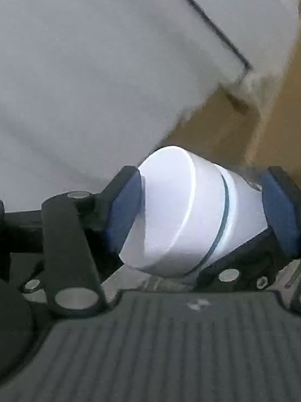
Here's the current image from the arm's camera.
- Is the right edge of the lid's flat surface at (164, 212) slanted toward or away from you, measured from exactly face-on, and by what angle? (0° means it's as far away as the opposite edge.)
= Toward by 45 degrees.
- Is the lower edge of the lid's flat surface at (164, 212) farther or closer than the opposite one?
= Closer.
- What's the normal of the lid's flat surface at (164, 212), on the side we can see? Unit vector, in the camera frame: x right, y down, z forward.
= (-0.71, -0.27, -0.65)
